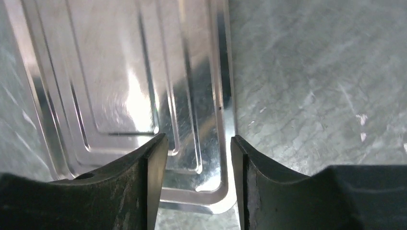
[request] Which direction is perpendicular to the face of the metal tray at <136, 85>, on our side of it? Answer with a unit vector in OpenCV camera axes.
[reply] (-0.30, 0.25, -0.92)
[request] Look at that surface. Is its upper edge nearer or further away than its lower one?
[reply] nearer
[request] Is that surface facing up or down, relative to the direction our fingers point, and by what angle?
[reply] up by 35 deg
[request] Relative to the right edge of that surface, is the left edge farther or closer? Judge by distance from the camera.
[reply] farther
